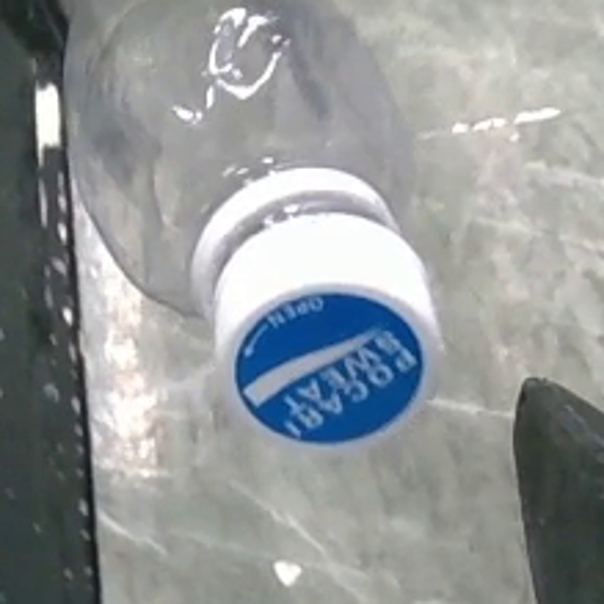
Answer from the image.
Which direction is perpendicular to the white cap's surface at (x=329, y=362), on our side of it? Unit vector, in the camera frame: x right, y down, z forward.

x=0.11, y=0.51, z=-0.85

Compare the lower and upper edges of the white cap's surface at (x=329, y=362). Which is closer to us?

upper

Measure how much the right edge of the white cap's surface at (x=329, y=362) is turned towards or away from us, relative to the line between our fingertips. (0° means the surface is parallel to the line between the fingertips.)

away by 6°

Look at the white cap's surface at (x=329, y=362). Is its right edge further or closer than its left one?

further

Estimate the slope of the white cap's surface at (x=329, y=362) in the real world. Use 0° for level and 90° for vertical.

49°

